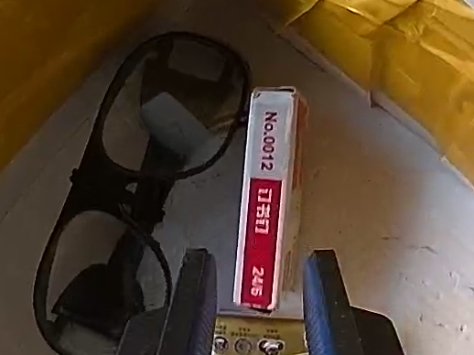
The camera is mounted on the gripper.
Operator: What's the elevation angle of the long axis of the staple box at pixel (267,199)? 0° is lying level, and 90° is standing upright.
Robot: 10 degrees
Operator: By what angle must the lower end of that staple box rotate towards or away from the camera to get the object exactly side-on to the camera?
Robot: Turn it towards the camera by 4 degrees
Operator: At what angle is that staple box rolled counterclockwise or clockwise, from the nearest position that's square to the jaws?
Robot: Clockwise by 6 degrees
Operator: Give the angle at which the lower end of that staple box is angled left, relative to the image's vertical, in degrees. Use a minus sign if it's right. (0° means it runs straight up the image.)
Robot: 5
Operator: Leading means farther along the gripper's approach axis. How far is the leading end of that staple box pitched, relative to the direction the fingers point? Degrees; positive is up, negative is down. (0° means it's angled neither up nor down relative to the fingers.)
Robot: 71
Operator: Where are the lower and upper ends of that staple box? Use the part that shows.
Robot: (255,312) and (277,86)
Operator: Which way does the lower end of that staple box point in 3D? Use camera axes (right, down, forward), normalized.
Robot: x=-0.09, y=1.00, z=0.03
